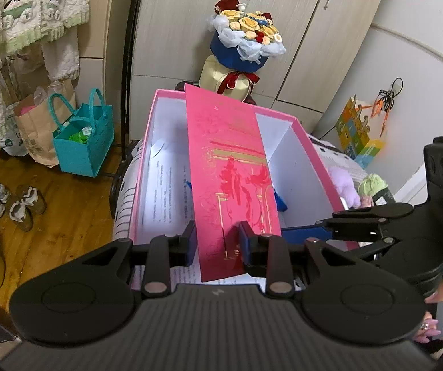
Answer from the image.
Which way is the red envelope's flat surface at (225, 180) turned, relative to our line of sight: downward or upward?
Upward

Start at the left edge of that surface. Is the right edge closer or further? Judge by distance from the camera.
Further

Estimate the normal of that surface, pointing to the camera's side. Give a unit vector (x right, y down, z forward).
[0.49, -0.32, -0.81]

